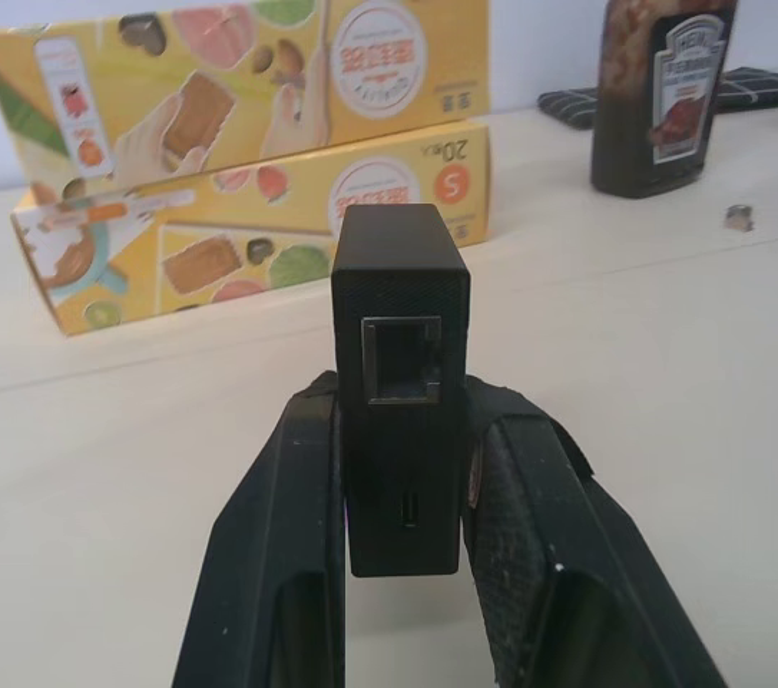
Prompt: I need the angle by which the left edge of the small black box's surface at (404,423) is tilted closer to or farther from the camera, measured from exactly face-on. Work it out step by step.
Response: Normal (right, down, forward): x=0.03, y=0.30, z=-0.95
Result: closer to the camera by 3°

